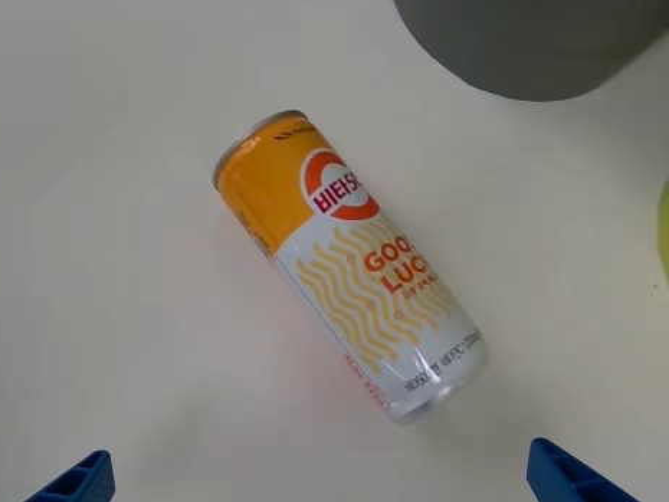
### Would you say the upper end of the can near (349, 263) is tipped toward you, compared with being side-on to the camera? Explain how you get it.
Ends: upper (250, 130); lower (447, 396)
Axis, lower to upper (right, down, forward): x=-0.59, y=-0.79, z=0.18
Result: No.

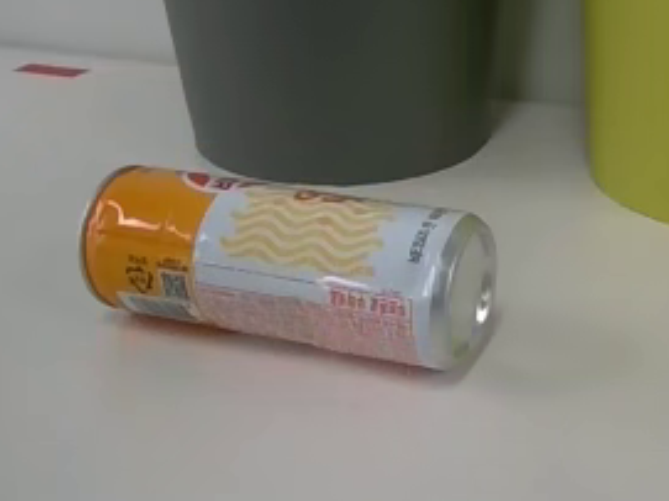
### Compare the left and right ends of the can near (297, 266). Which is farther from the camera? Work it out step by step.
Ends: left (84, 219); right (491, 310)
Axis, right to left (right, down, forward): x=-0.87, y=-0.19, z=0.45
Result: Left.

